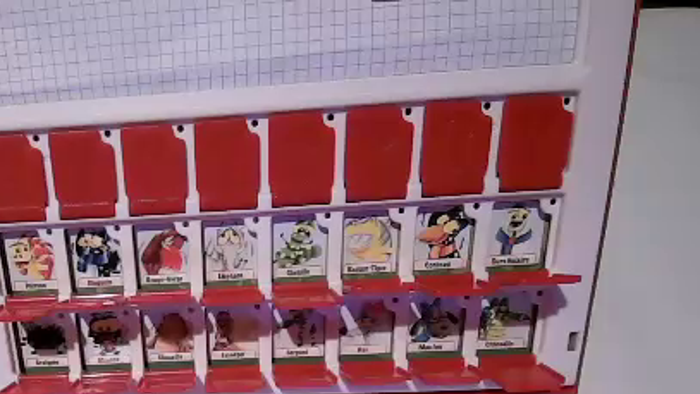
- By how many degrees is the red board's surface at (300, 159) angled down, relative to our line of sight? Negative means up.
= 3
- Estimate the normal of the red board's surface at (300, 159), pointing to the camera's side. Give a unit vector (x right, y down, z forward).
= [0.20, 0.11, -0.97]
